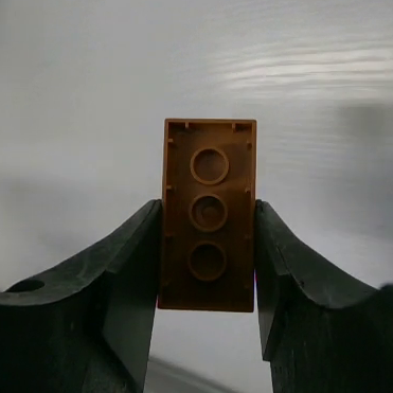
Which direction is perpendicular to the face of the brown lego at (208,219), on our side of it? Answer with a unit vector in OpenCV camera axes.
(-0.04, -0.18, -0.98)
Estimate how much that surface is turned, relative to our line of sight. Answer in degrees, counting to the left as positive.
1
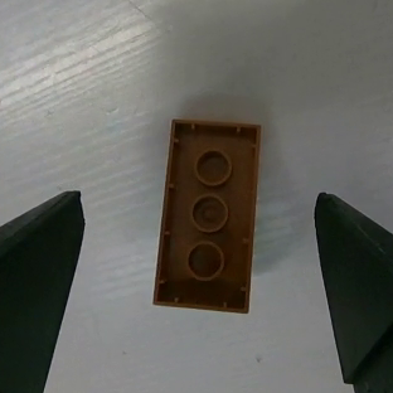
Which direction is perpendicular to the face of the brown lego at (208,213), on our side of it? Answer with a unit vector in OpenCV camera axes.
(-0.11, -0.07, -0.99)
